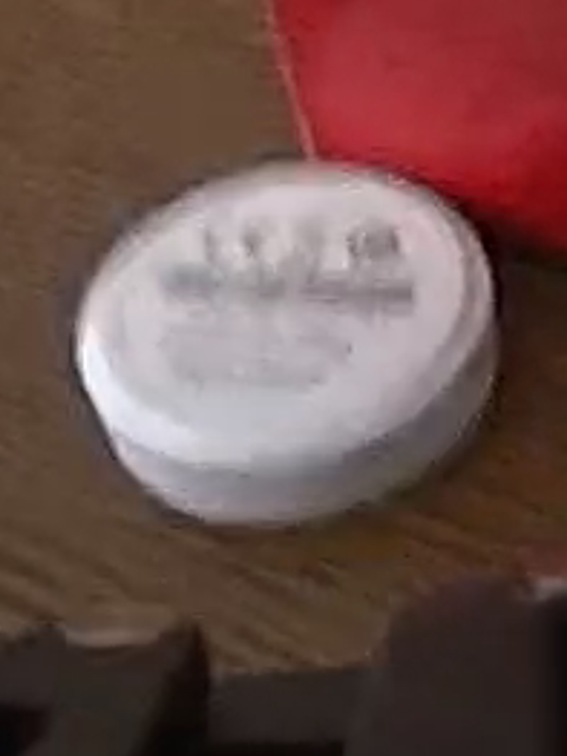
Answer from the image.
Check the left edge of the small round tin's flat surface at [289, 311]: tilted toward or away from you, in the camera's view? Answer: away
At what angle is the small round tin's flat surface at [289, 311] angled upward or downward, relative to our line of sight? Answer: up by 48°
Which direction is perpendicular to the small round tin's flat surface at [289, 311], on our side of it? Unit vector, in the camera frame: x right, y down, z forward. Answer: x=-0.23, y=-0.70, z=-0.68
